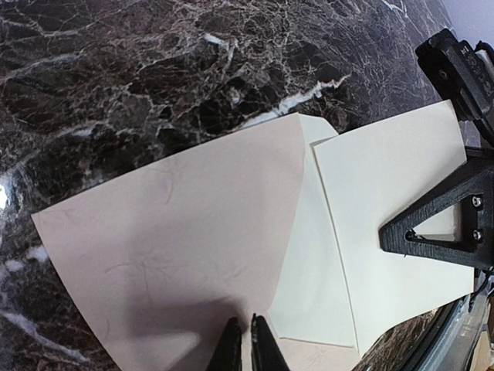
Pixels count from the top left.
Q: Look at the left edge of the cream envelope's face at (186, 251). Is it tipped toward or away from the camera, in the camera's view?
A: Toward
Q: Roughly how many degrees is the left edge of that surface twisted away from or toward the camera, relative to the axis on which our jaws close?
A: Toward by 29°
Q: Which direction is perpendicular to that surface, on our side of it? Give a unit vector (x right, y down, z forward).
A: x=0.50, y=-0.06, z=-0.86
